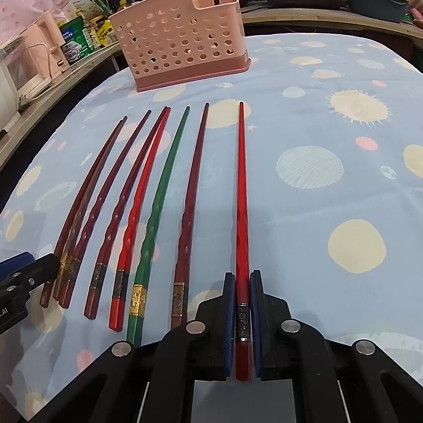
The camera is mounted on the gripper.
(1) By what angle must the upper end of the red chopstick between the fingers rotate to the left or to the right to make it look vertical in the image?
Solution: turn it 1 degree right
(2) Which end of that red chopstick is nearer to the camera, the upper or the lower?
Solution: lower
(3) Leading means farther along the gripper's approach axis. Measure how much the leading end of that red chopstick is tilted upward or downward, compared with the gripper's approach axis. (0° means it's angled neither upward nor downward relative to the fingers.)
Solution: 39 degrees up
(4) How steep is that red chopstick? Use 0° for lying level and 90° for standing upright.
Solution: 3 degrees
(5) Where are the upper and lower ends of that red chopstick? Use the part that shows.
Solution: (241, 102) and (244, 380)
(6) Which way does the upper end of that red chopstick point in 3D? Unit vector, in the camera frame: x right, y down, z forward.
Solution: x=0.07, y=-0.78, z=0.62
